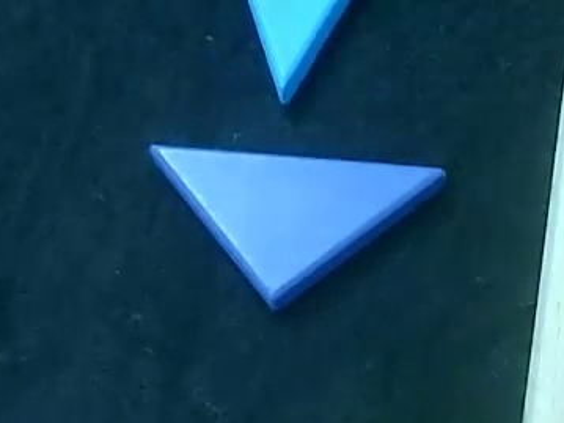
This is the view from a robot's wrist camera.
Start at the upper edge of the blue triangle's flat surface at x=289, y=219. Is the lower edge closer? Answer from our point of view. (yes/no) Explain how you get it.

Normal (right, down, forward): [-0.11, -0.43, -0.90]
Result: yes

